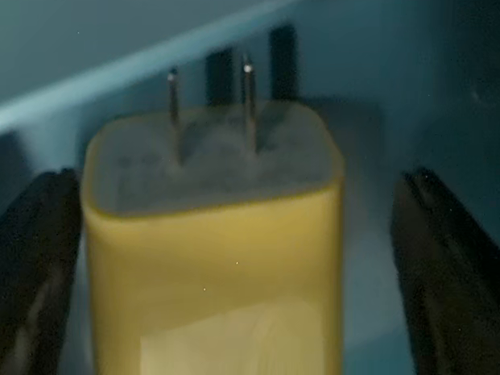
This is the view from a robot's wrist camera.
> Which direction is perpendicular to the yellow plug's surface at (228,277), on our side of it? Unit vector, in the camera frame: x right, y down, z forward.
(0.18, 0.55, -0.82)
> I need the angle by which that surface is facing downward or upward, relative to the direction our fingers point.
20 deg up.
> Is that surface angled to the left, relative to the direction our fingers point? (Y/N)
N
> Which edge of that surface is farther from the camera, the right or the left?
Right.
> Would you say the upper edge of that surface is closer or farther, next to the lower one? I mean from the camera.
Closer.
